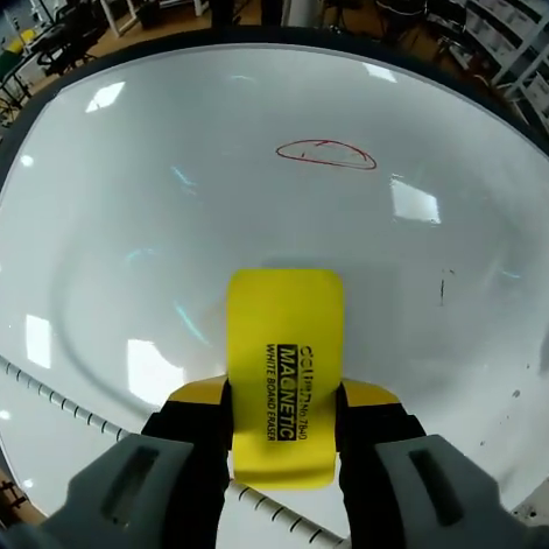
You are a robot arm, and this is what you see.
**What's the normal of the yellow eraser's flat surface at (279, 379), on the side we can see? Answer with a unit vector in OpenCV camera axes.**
[-0.01, -0.18, -0.98]

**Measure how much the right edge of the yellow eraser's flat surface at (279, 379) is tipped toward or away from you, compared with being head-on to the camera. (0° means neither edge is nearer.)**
Away by 1°

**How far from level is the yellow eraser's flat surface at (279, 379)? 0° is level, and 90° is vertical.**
1°

